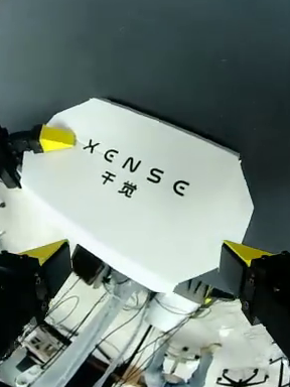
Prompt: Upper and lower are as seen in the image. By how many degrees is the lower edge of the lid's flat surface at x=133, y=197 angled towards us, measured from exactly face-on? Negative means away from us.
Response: 24

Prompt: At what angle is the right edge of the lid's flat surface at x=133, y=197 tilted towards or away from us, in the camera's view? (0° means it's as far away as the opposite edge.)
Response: 5° towards us

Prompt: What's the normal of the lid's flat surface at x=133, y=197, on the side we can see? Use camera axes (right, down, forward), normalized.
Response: (-0.03, -0.41, -0.91)

